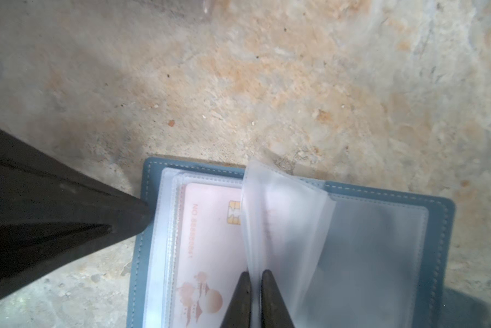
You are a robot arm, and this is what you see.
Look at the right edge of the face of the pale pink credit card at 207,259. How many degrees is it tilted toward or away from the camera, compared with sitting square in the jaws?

Toward the camera by 2°

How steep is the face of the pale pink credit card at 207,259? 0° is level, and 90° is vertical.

2°

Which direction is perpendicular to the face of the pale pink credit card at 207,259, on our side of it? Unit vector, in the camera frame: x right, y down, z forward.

x=-0.06, y=-0.04, z=-1.00

